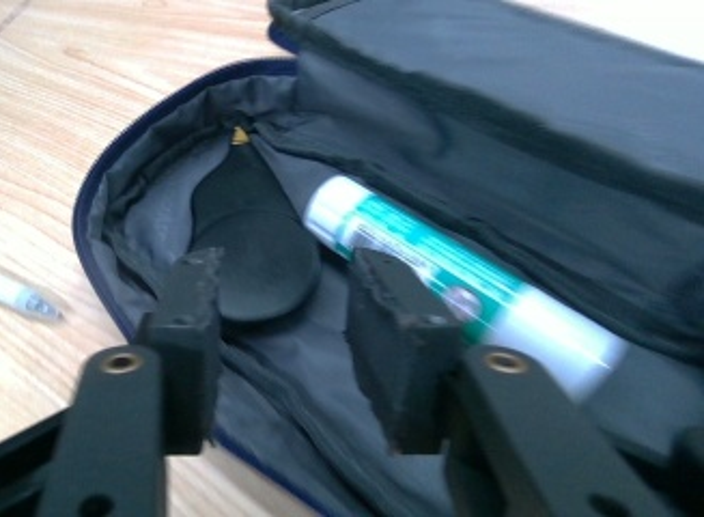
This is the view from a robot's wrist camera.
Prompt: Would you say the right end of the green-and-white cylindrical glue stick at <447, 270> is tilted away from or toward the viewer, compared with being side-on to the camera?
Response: toward

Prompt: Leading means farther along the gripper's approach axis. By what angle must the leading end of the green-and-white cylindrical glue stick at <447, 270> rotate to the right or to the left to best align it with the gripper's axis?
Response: turn it right by 43°

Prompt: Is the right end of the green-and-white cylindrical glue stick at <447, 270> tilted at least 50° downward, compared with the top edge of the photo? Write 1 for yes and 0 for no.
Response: 0

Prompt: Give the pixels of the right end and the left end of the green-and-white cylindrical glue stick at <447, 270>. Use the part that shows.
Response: <609, 373> and <317, 188>

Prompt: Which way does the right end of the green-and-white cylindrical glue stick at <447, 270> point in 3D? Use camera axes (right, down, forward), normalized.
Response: (0.74, 0.54, -0.40)

